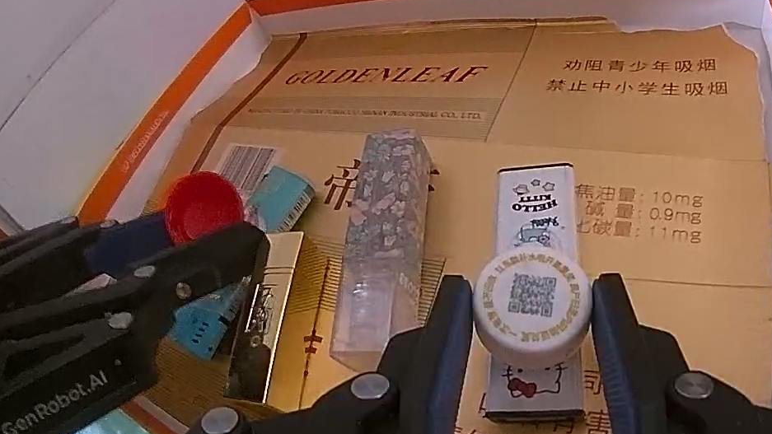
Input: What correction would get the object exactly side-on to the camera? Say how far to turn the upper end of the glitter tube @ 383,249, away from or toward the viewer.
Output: turn it 28 degrees toward the viewer
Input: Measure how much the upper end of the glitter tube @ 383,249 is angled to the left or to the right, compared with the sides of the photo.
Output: 10 degrees right
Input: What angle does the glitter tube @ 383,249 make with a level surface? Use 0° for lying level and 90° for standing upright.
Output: 3 degrees
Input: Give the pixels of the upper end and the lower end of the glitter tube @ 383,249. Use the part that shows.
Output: 406,130 and 365,369
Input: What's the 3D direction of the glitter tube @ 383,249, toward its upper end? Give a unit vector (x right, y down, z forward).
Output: [0.17, -0.85, 0.50]
